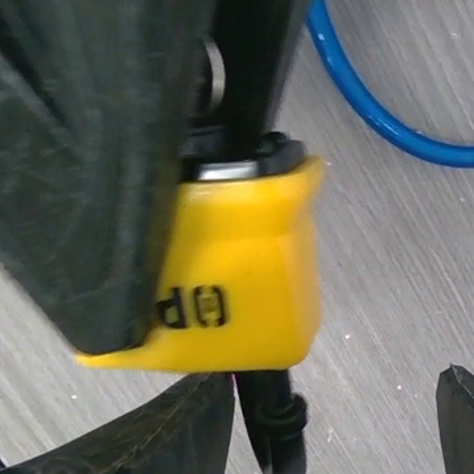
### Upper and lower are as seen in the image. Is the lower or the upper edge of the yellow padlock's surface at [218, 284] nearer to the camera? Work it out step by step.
Normal (right, down, forward): [-0.17, 0.33, -0.93]
Result: Upper.

